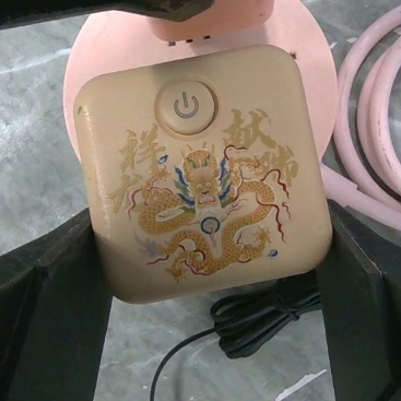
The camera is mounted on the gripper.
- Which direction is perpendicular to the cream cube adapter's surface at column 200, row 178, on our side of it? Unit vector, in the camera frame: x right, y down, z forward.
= (-0.06, 0.06, -1.00)
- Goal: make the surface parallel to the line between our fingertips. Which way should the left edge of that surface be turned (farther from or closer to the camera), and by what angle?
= turn it 1° farther from the camera
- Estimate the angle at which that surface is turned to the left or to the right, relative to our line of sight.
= 4° to the left
